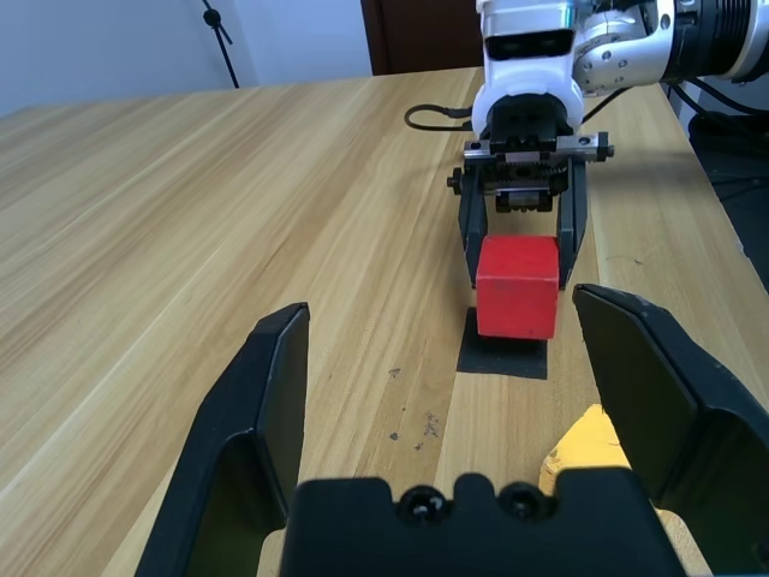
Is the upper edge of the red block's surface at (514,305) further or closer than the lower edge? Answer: Closer
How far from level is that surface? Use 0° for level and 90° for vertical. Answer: 84°
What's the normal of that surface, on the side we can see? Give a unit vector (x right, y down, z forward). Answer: [-0.25, 0.56, -0.79]
